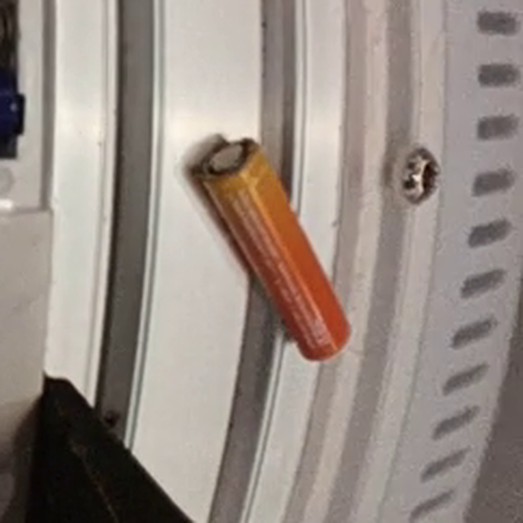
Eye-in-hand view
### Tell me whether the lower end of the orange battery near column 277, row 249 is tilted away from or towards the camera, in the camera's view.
Away from the camera.

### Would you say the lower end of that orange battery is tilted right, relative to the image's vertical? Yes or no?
Yes.

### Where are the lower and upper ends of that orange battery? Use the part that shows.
column 333, row 356 and column 217, row 146

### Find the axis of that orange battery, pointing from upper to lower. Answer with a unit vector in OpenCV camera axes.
(0.42, 0.69, 0.59)

